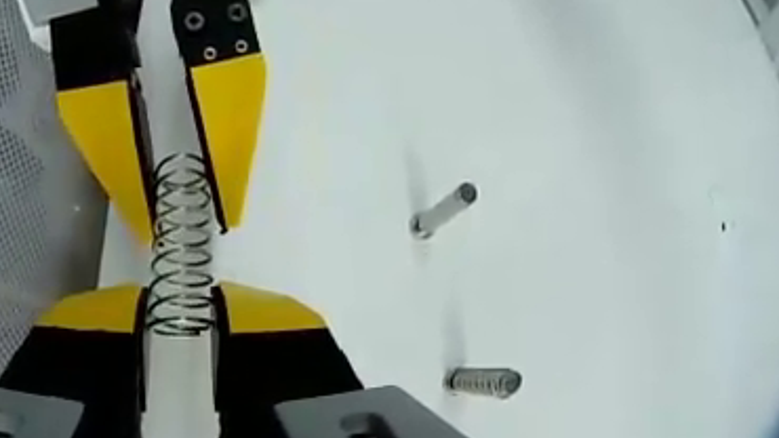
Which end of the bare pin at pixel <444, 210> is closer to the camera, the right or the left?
the right end

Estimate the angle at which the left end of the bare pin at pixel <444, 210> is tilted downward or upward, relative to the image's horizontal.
36° downward

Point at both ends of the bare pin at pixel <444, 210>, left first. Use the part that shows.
<412, 232> and <476, 187>

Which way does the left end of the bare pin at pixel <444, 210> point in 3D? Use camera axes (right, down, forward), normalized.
(-0.36, 0.28, 0.89)

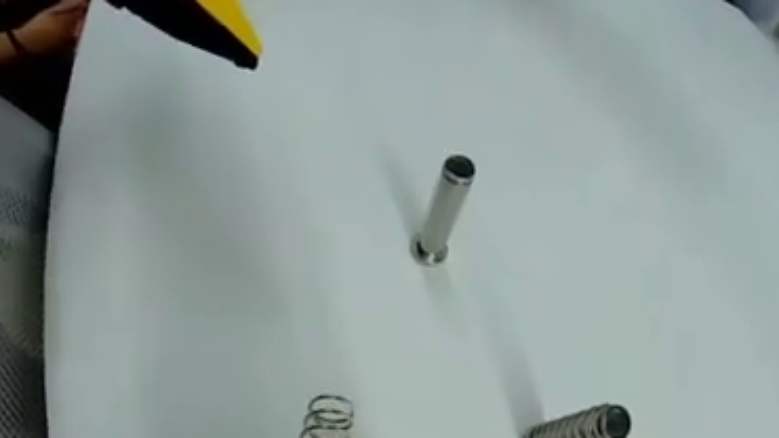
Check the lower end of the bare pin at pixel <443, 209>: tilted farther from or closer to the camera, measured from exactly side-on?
farther from the camera

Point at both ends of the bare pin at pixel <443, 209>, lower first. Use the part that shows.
<422, 262> and <464, 155>

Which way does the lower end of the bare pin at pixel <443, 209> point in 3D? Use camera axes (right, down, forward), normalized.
(-0.13, 0.56, 0.82)

